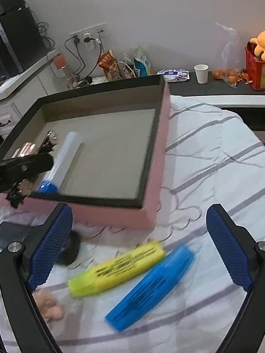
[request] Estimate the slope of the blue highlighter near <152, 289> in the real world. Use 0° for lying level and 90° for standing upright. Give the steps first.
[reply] Ends: left <111, 325>; right <189, 248>
Axis, right to left (right, down, forward): [-0.69, 0.67, -0.26]
Up: [-0.26, -0.59, -0.76]
Result: 1°.
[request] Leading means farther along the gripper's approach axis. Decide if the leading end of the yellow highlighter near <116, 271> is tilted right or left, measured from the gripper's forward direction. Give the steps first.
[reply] Ends: right <162, 247>; left <69, 291>
Axis, left to right (right, down, forward): [0.88, -0.47, 0.11]
Fingers: [0.03, -0.36, 0.93]
Result: Right.
